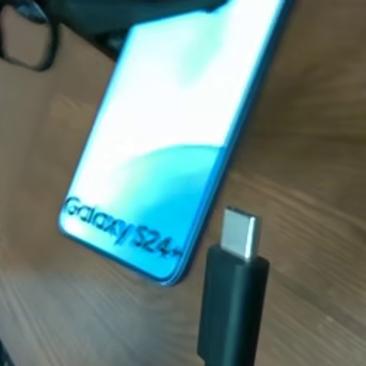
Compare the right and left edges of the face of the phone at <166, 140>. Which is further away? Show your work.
Normal (right, down, forward): x=-0.55, y=-0.32, z=-0.77
Result: the left edge
